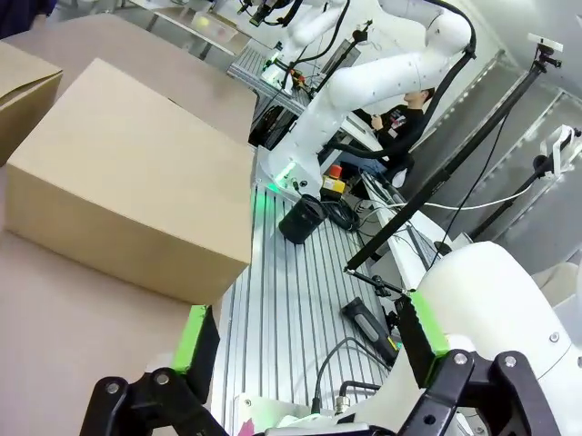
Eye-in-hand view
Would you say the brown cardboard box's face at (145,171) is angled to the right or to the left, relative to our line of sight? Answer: To the right.
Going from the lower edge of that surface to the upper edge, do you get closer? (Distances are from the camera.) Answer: No.
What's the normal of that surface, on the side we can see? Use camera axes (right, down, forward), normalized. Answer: x=0.62, y=-0.58, z=-0.53
